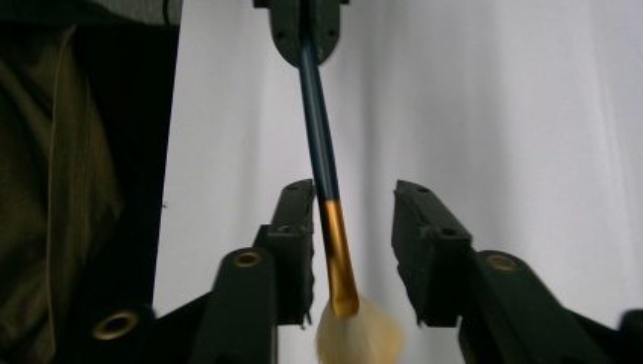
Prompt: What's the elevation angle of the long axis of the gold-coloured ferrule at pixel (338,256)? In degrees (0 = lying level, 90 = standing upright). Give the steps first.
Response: Ends: upper (330,200); lower (347,317)
Axis, lower to upper (right, down, forward): [-0.14, -0.98, 0.15]
Up: [0.03, -0.20, -0.98]
Result: 2°

